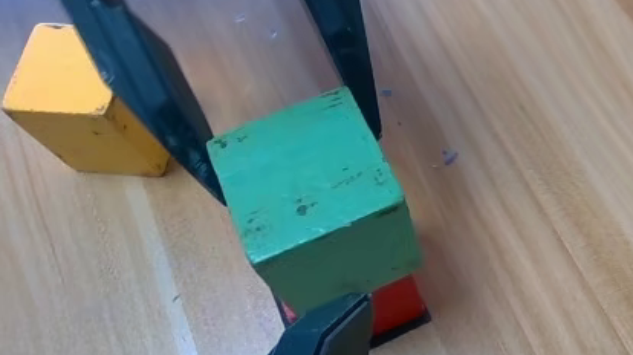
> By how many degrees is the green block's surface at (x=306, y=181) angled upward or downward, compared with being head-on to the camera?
35° upward
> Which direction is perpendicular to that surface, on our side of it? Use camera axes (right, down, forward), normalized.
x=-0.24, y=-0.57, z=-0.79
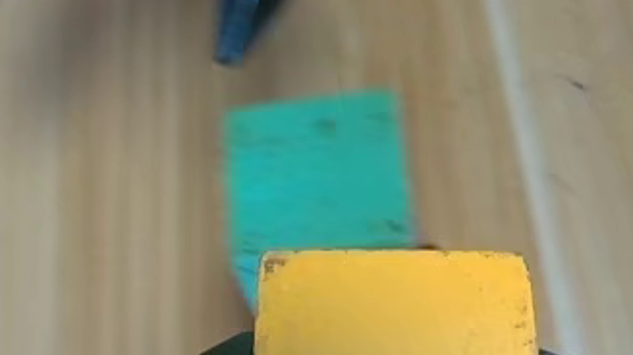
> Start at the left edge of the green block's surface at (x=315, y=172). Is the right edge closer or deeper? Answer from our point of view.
closer
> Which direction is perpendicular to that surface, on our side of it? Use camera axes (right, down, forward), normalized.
x=-0.15, y=-0.55, z=-0.82
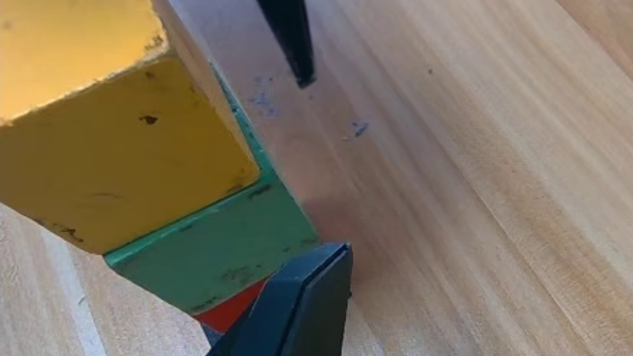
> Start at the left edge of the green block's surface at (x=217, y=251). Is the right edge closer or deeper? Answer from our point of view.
deeper
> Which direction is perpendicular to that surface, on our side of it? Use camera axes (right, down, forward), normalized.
x=0.38, y=0.74, z=-0.55
